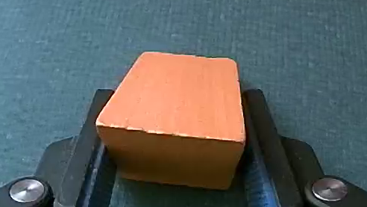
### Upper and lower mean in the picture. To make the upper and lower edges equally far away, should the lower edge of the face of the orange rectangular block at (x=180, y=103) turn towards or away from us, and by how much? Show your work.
Normal (right, down, forward): x=0.08, y=-0.84, z=-0.53
Result: turn it away from us by 58 deg

